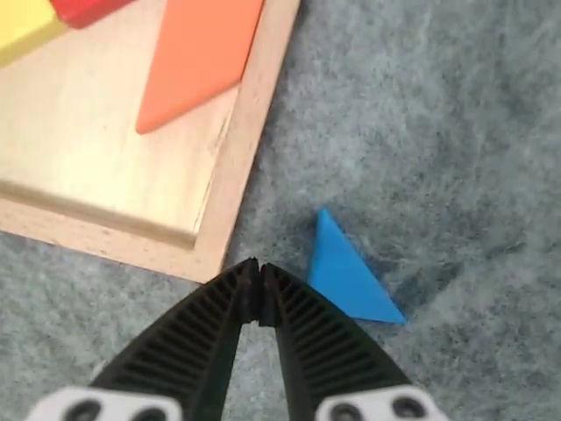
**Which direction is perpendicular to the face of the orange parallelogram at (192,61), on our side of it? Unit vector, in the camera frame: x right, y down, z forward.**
[0.06, 0.15, -0.99]

